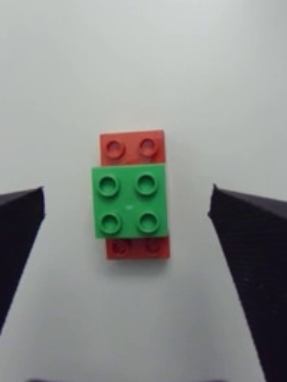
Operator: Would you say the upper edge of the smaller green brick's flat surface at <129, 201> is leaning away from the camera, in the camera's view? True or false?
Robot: false
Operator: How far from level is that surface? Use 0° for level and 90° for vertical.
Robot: 5°
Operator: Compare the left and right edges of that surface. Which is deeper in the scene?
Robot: the left edge
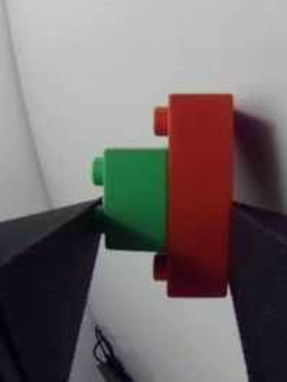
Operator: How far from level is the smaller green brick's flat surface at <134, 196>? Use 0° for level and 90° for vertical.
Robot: 62°
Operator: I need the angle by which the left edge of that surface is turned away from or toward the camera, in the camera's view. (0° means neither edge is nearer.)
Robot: 7° away from the camera
